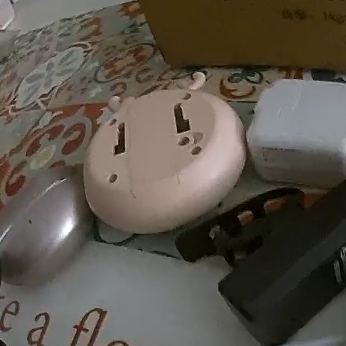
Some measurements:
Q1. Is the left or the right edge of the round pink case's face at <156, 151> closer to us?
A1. the right edge

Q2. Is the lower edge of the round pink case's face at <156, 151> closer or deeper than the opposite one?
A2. closer

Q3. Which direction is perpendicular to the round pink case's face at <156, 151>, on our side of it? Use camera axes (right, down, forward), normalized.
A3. (-0.32, -0.58, -0.75)

